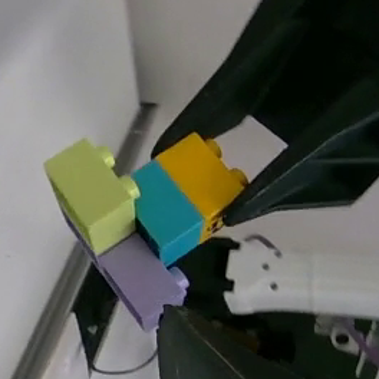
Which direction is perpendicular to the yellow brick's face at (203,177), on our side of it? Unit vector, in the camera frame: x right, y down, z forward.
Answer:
[0.07, -0.39, -0.92]
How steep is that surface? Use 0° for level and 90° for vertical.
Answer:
78 degrees
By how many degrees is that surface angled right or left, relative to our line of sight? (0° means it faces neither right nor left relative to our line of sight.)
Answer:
6 degrees right
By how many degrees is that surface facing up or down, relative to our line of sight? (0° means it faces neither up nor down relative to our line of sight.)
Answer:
24 degrees up
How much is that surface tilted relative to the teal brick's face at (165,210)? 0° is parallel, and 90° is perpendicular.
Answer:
1 degree
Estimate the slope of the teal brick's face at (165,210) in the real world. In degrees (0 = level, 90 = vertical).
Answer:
76 degrees
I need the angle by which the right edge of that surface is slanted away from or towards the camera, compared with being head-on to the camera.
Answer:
3 degrees away from the camera
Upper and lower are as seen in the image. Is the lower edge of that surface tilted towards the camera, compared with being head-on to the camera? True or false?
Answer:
true
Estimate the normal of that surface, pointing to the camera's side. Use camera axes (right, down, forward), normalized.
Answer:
[0.09, -0.38, -0.92]
